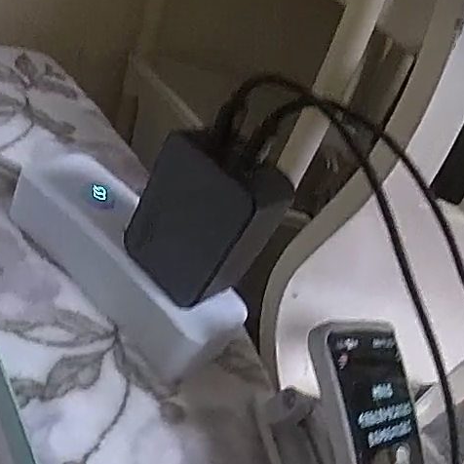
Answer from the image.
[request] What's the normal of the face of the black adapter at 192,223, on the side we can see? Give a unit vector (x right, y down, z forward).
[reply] [-0.49, 0.26, -0.83]
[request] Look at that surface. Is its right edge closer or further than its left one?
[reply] Closer.
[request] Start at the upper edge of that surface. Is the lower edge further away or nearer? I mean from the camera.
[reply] Further away.
